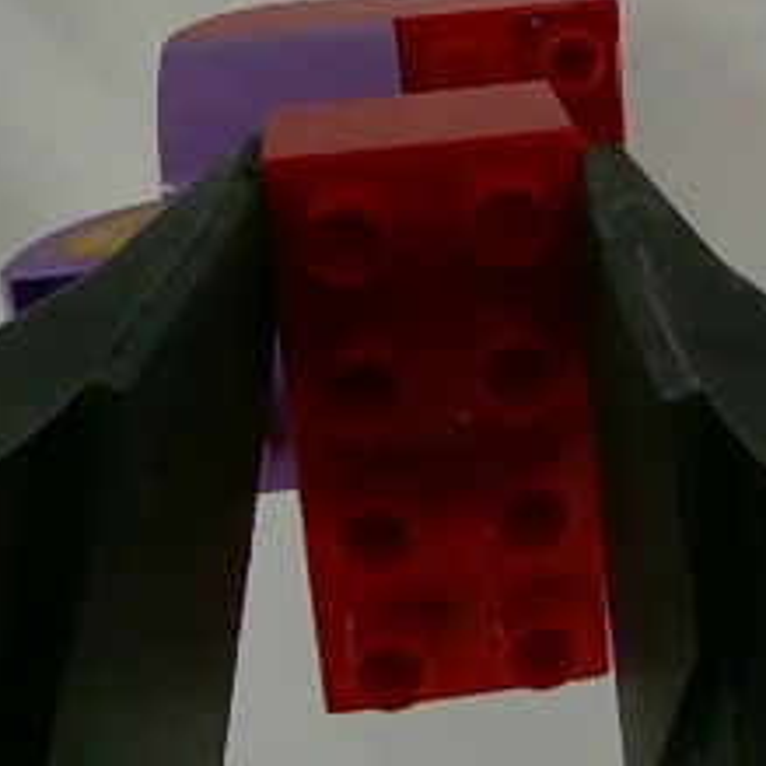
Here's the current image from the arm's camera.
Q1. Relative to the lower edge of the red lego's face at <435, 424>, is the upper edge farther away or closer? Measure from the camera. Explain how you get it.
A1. Normal (right, down, forward): [0.00, 0.48, -0.88]
Result: Closer.

